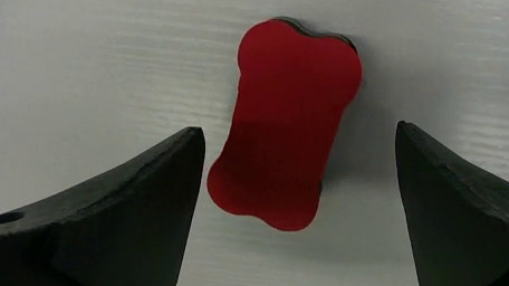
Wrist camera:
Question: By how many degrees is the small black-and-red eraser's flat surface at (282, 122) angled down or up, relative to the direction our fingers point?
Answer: Up by 39 deg

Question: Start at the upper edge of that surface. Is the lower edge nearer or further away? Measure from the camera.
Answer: Further away

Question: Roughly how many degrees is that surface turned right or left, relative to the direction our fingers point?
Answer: Left by 6 deg

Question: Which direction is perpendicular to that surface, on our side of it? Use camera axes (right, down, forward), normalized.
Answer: (-0.22, 0.34, -0.92)

